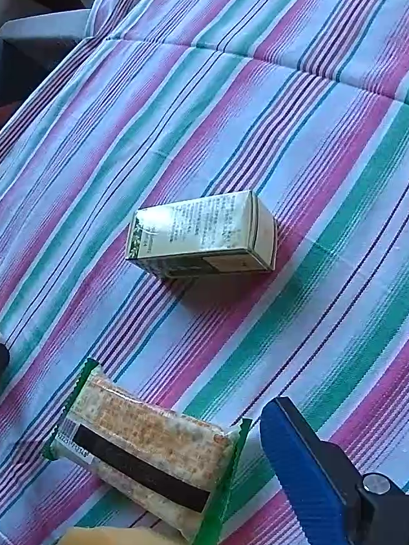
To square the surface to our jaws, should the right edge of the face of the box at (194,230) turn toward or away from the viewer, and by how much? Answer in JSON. {"turn": "away", "degrees": 41}
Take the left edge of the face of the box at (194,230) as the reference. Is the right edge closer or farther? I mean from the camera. closer
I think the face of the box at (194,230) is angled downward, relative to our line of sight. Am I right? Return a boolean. false
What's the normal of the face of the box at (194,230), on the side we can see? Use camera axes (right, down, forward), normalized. x=-0.49, y=-0.32, z=-0.81
